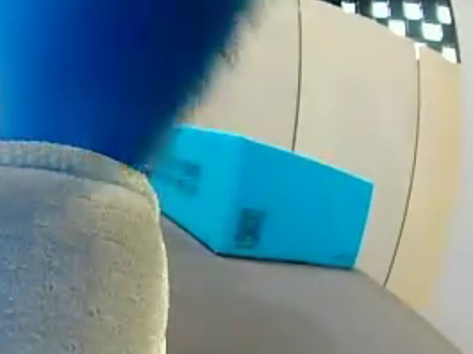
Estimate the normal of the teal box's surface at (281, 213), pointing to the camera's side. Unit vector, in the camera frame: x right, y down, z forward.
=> [0.56, 0.19, -0.80]
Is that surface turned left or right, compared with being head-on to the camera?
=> Right
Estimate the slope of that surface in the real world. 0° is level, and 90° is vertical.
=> 89°
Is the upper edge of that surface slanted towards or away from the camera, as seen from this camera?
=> Towards the camera
